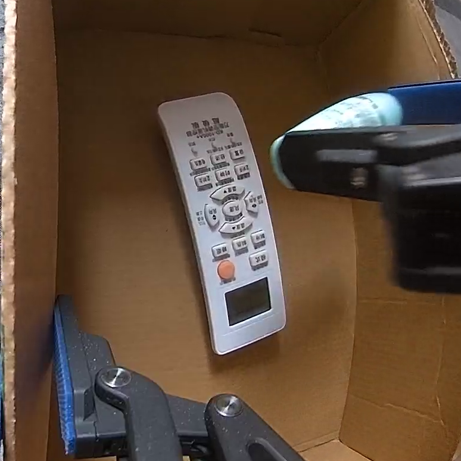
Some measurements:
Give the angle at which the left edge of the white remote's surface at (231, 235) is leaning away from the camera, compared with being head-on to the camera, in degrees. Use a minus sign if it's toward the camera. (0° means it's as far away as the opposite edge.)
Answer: -28
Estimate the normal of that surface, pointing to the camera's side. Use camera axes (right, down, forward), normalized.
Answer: x=0.46, y=-0.01, z=-0.89
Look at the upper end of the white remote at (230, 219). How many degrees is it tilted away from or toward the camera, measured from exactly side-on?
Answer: toward the camera by 4 deg
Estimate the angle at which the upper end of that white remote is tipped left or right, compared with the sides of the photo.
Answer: left by 11 deg
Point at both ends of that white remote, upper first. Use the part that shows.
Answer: (196, 92) and (247, 349)
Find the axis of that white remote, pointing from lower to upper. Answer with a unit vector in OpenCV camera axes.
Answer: x=-0.20, y=-0.97, z=-0.10
